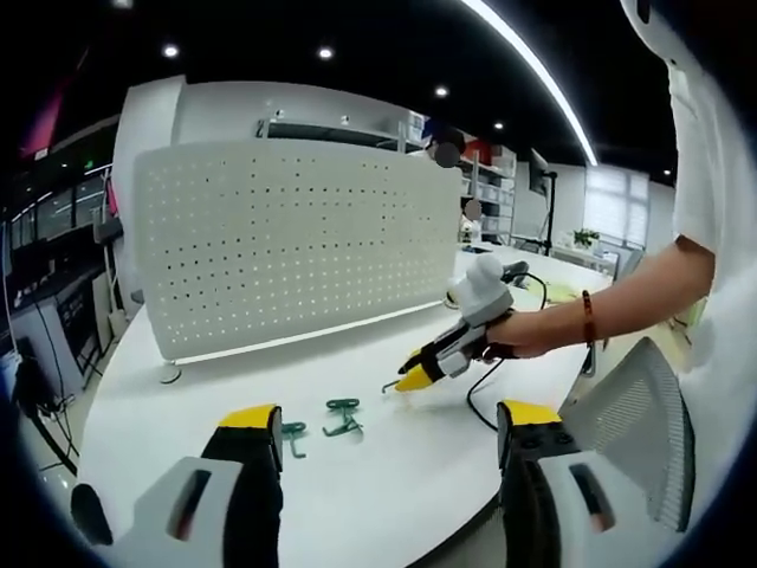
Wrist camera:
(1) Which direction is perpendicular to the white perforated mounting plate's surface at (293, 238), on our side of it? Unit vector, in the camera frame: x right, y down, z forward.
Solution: x=0.55, y=0.28, z=-0.79
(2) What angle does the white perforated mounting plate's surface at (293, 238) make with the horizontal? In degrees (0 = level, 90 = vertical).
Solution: 90°.
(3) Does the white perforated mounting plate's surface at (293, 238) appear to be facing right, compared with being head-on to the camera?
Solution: Yes.
